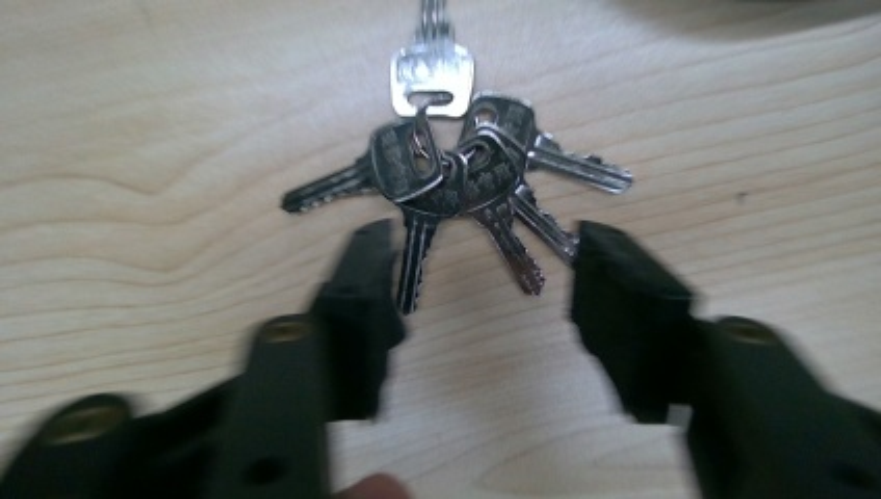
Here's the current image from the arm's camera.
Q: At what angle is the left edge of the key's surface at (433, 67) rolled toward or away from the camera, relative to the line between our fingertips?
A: 6 degrees away
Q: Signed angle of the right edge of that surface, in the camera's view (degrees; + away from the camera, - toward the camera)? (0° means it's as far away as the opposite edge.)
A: -7
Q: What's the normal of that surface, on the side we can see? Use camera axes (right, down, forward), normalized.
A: (-0.10, 0.12, -0.99)
